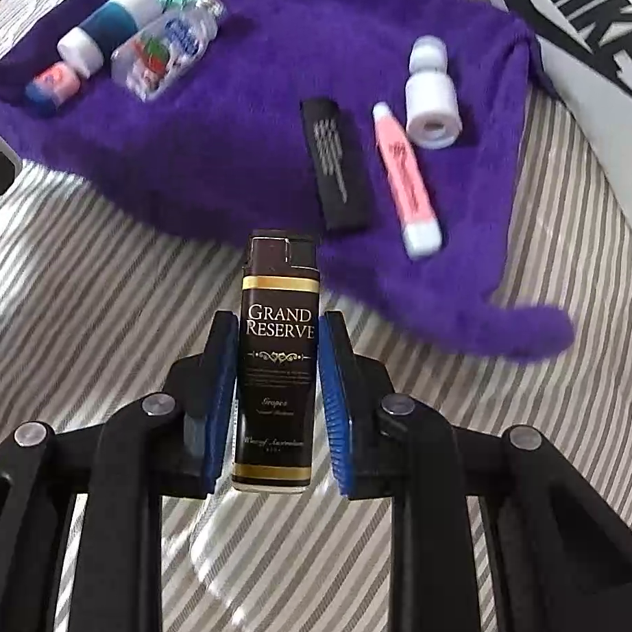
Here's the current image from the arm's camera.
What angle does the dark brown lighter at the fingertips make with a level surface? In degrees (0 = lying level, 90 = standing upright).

6°

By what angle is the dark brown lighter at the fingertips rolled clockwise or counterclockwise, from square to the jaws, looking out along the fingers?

clockwise by 4°

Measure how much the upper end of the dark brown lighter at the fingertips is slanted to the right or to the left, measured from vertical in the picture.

to the right by 3°

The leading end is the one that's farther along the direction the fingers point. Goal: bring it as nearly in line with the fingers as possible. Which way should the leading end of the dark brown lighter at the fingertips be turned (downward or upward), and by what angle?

turn it downward by 54°

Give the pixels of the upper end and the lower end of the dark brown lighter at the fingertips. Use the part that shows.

(x=286, y=230) and (x=271, y=492)

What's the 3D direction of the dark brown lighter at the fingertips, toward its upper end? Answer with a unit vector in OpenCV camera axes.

[0.03, -0.99, 0.14]

